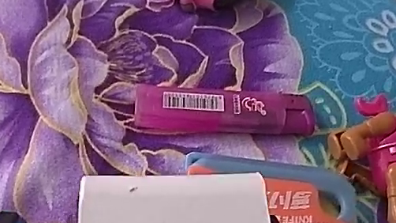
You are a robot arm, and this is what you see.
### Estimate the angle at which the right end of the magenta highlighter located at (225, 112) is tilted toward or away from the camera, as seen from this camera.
11 degrees away from the camera.

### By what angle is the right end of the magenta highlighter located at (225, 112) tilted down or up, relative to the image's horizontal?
2 degrees down.

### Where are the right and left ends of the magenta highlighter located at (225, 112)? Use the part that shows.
(316, 115) and (134, 109)

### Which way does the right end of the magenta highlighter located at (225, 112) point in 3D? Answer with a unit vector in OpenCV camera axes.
(0.99, 0.03, 0.13)

